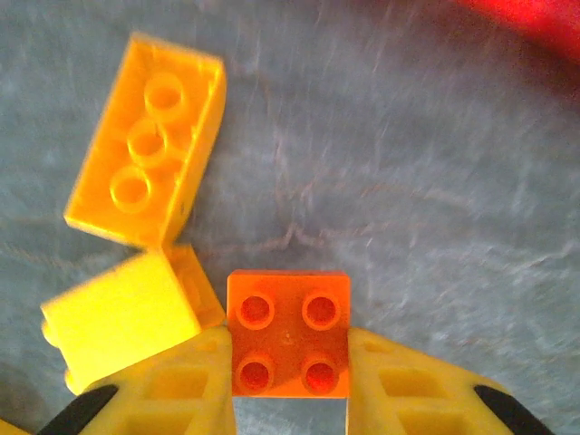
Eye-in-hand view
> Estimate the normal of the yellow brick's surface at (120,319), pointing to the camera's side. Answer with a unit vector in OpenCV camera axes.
[0.00, -0.03, -1.00]
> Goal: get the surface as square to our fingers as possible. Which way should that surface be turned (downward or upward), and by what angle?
Turn it 28 deg downward
